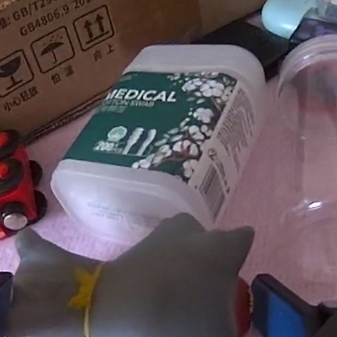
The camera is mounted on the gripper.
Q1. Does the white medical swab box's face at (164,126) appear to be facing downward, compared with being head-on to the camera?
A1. nope

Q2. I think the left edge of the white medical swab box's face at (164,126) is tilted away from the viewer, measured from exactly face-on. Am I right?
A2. yep

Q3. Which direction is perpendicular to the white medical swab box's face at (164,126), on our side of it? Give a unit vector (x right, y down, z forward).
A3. x=-0.16, y=-0.65, z=-0.74

